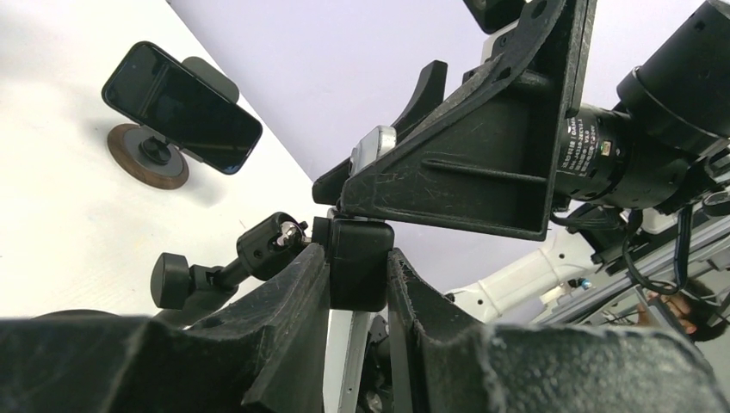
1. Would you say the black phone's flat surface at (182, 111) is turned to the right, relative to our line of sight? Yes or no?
yes
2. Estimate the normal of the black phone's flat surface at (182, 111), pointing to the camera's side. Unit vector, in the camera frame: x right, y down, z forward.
(0.59, 0.23, -0.77)
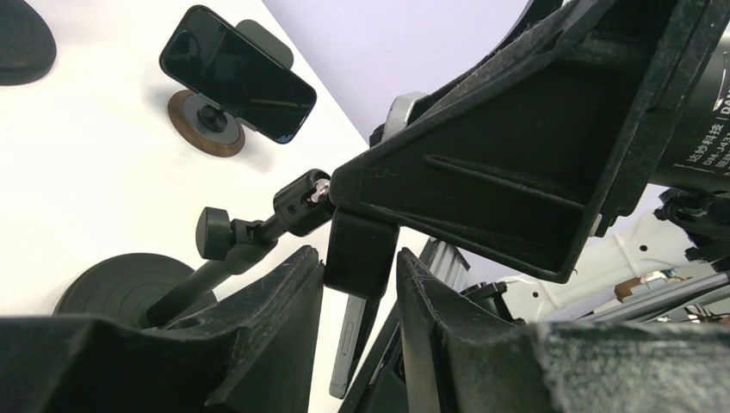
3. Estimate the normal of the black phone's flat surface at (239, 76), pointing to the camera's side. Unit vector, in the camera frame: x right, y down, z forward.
(0.45, 0.35, -0.82)
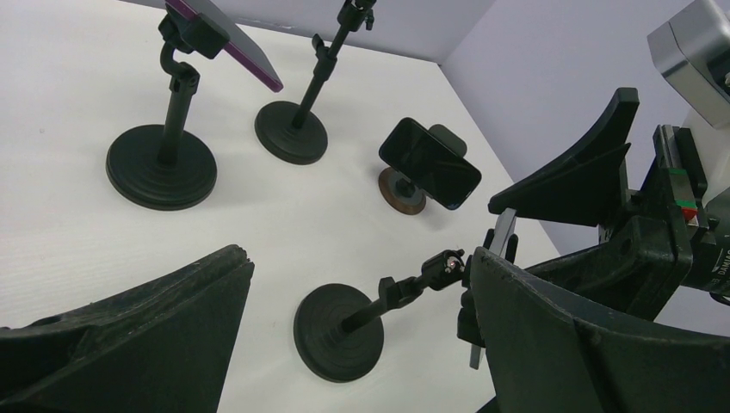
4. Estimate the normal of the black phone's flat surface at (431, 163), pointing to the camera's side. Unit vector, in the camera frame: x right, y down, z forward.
(-0.05, 0.22, -0.97)
